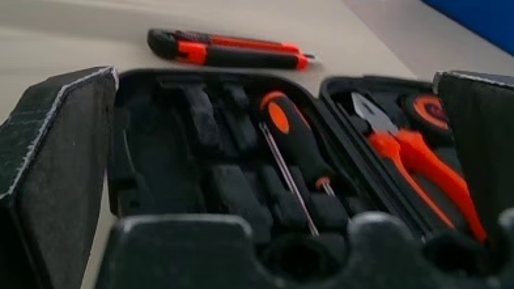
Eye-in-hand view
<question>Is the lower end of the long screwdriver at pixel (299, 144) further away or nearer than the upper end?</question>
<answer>nearer</answer>
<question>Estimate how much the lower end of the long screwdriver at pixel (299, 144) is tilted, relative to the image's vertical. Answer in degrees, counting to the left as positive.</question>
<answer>-32</answer>
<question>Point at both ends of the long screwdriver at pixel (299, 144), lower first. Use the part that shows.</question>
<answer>(331, 196) and (268, 93)</answer>
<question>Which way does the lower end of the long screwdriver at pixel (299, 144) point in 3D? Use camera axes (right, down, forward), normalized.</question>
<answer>x=0.35, y=0.66, z=-0.67</answer>
